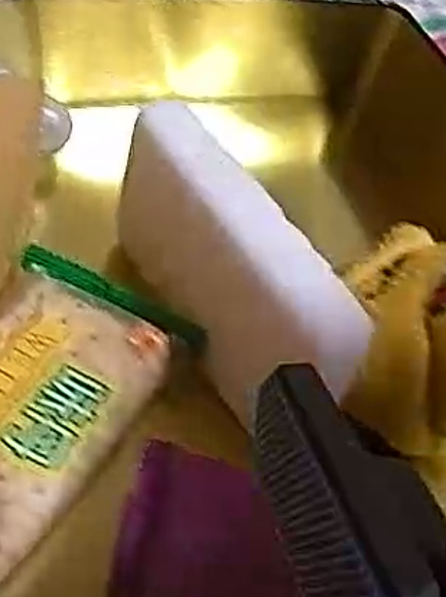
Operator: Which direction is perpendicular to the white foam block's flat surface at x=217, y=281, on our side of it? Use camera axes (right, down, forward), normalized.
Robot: (-0.70, 0.30, -0.65)
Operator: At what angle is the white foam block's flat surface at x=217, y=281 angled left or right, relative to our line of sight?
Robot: left by 48 degrees
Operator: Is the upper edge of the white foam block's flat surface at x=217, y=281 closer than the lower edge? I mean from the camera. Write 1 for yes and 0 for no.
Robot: 1
